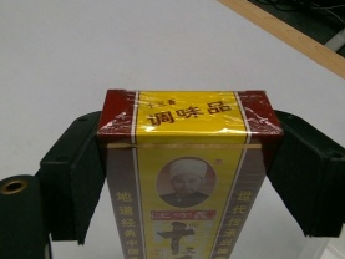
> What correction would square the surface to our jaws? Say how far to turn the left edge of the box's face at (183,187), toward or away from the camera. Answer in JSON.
{"turn": "away", "degrees": 1}
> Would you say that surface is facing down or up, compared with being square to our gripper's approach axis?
down
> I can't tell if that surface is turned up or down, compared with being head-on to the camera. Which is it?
down
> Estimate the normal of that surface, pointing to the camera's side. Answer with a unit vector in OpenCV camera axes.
(0.05, 0.69, -0.72)
